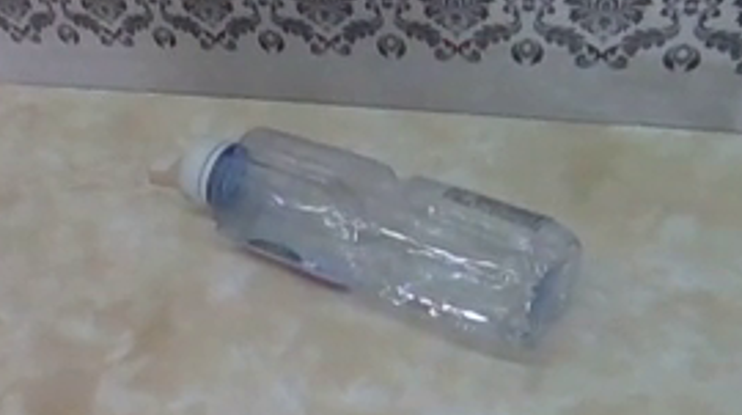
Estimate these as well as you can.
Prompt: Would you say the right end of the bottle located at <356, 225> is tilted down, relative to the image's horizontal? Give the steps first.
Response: Ends: right <565, 305>; left <165, 153>
Result: Yes

